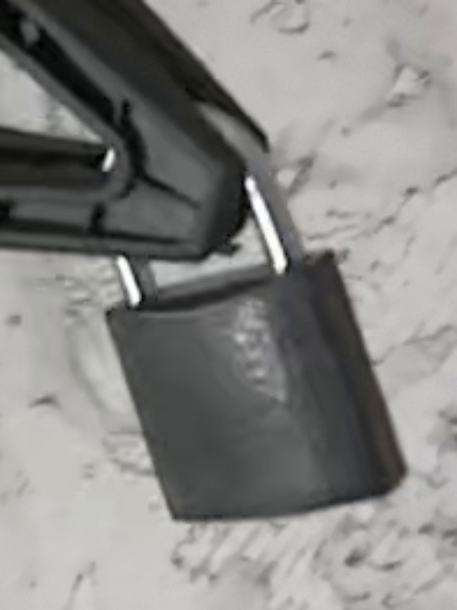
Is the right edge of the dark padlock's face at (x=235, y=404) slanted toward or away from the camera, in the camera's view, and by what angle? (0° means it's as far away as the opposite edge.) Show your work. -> Normal (right, down, forward): x=-0.49, y=0.29, z=-0.82
Result: toward the camera by 32°
